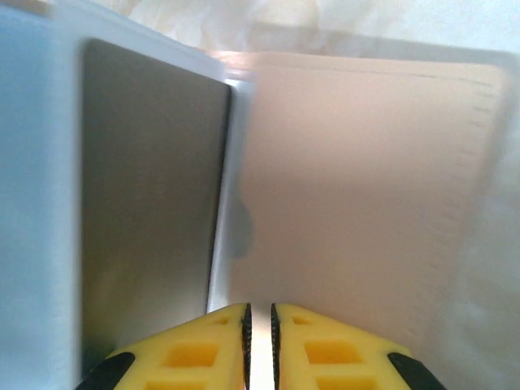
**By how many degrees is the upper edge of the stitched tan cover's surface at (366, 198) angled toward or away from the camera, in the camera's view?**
2° toward

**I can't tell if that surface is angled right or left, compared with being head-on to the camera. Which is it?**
left

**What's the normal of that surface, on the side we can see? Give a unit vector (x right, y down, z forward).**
(-0.67, 0.02, -0.74)

